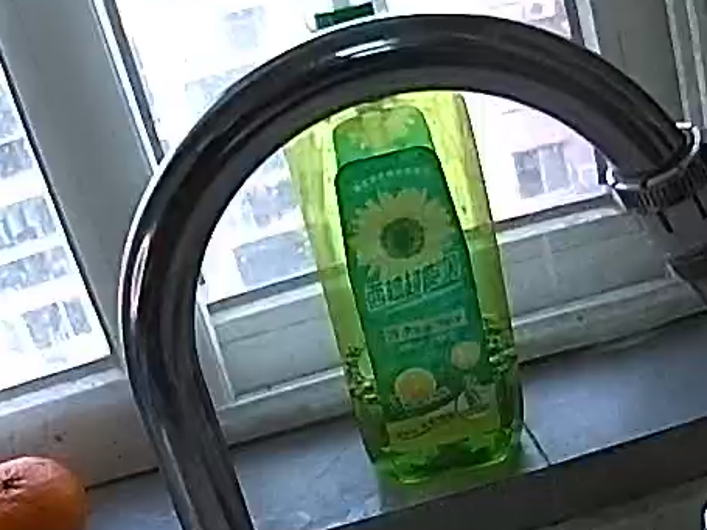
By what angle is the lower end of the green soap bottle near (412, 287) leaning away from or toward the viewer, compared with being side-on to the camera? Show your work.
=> Ends: lower (452, 473); upper (368, 102)
Axis, upper to lower (right, down, forward): (0.23, 0.92, 0.33)
Result: 22° away from the viewer
